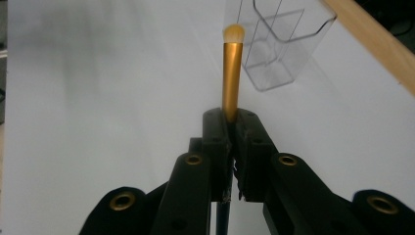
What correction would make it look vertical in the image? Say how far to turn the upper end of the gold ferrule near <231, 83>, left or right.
Turn it 2 degrees left

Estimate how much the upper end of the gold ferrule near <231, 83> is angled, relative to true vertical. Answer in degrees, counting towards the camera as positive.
-36

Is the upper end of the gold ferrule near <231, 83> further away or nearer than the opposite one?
Nearer

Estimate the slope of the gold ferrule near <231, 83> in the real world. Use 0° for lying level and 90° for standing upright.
52 degrees

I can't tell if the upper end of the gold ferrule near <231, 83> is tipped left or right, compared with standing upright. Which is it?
Left

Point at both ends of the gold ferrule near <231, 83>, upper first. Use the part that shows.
<232, 43> and <229, 121>

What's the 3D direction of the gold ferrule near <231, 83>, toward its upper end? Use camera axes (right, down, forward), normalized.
x=-0.01, y=-0.91, z=-0.41

